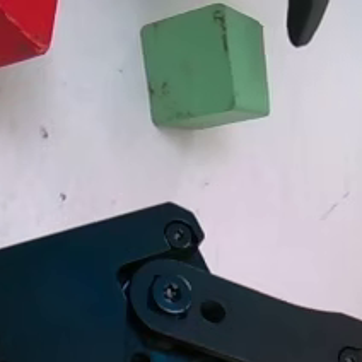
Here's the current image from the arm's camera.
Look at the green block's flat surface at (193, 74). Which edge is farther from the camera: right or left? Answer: Left
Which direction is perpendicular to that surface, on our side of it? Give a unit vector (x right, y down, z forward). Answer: (-0.46, 0.05, -0.89)
